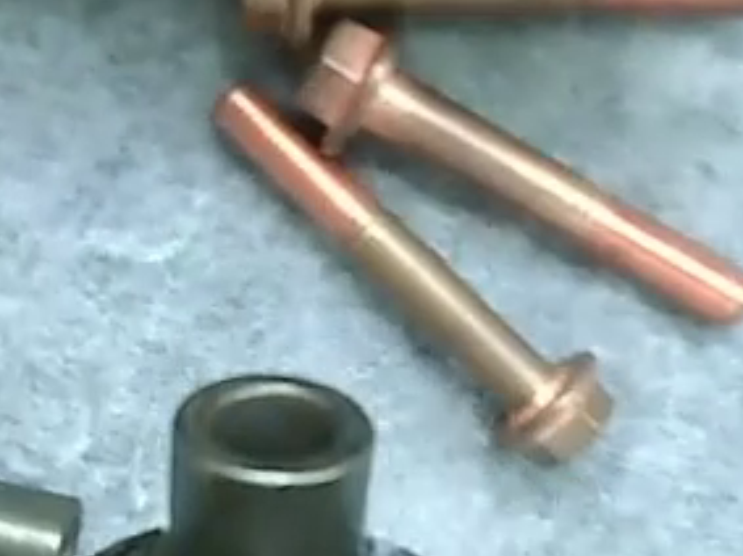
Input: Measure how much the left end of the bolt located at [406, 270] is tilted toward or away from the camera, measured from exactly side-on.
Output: toward the camera by 7 deg
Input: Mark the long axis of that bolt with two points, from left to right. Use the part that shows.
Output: [223, 96] and [590, 443]
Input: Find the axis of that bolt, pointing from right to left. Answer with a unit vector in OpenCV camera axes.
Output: (-0.72, -0.68, -0.10)
